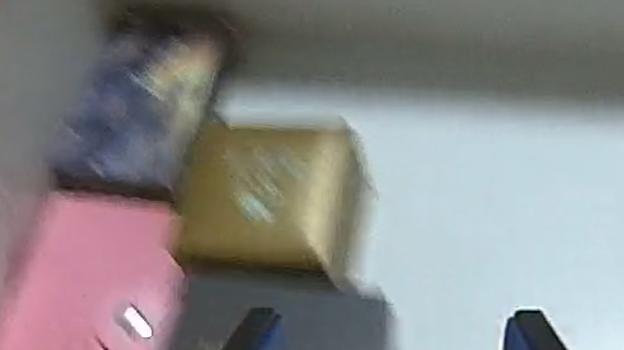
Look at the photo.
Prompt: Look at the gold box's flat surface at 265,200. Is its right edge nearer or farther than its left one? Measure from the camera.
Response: Nearer.

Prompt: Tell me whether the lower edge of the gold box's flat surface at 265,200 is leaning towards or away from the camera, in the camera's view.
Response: Towards.

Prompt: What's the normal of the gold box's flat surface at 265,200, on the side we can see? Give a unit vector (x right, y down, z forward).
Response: (-0.24, -0.52, -0.82)

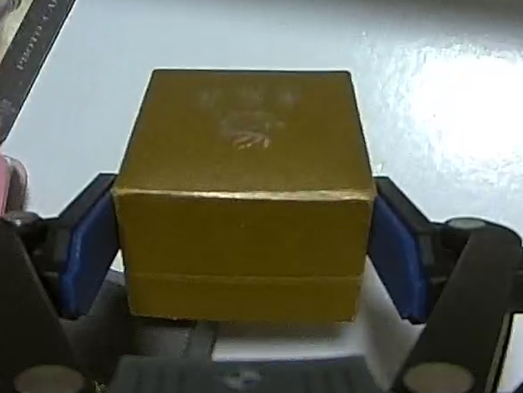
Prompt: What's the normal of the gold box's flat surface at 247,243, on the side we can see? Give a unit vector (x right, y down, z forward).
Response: (0.00, 0.60, -0.80)

